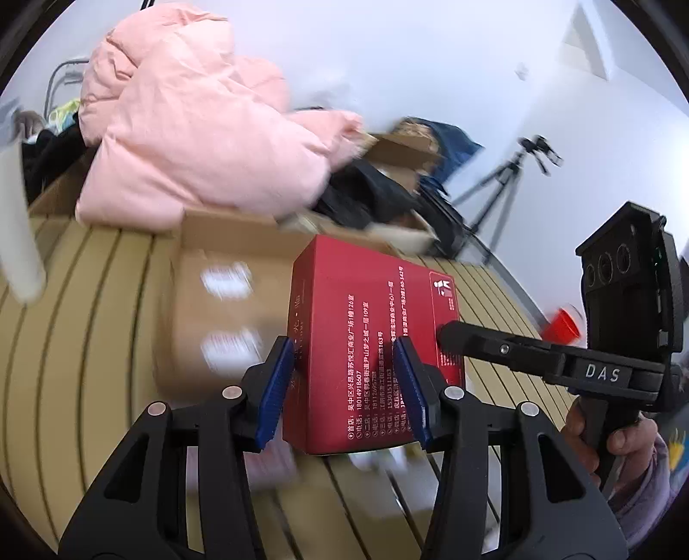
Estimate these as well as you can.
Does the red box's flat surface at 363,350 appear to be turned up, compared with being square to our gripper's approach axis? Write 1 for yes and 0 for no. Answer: 1
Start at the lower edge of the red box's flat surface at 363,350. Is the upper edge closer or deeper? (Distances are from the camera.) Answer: deeper
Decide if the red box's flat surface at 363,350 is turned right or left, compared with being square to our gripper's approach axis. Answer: right
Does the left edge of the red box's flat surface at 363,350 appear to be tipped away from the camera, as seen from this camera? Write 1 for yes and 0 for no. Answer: 0
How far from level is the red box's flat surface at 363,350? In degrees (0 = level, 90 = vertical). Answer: 24 degrees
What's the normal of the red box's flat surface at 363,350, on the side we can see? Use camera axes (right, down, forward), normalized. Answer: (0.45, -0.34, -0.83)
